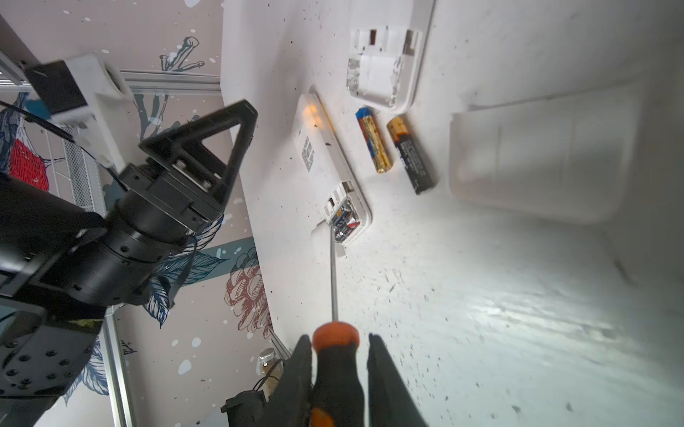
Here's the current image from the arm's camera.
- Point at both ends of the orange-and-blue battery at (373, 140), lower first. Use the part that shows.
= (385, 172) and (361, 108)
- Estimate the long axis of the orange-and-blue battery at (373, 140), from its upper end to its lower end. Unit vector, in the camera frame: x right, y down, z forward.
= x=0.33, y=0.93, z=-0.17
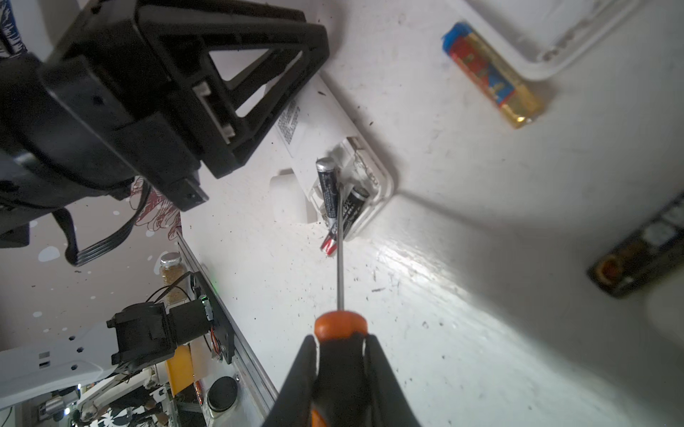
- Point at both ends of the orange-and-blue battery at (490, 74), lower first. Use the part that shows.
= (533, 119) and (449, 30)
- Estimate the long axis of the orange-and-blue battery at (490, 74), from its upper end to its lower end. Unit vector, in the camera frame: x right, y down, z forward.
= x=0.47, y=0.83, z=-0.30
